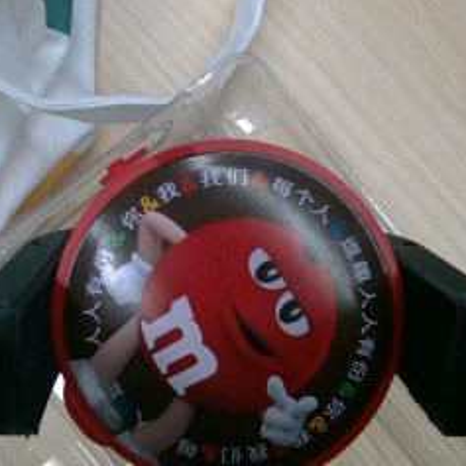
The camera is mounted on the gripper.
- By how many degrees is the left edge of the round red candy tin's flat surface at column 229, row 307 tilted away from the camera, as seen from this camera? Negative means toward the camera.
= -7
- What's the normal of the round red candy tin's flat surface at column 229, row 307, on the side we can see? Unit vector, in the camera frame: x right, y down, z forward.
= (0.13, 0.01, -0.99)
